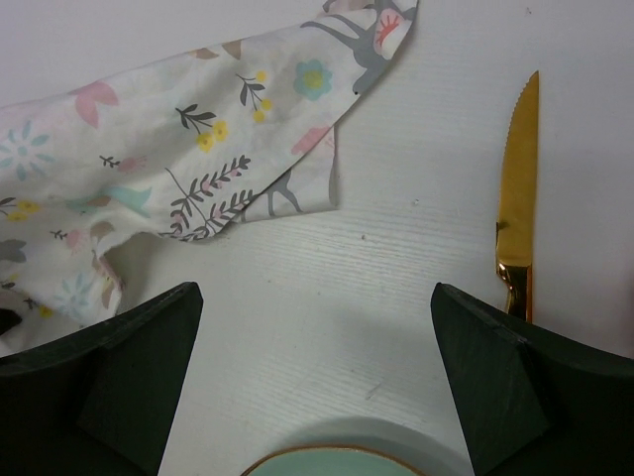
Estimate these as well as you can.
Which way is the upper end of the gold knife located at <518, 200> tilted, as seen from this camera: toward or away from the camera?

Away.

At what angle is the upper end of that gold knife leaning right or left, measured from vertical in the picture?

3° right.

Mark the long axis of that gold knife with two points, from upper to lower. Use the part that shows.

<525, 74> and <511, 319>

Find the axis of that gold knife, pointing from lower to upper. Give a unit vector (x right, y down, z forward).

[0.10, -0.99, 0.08]

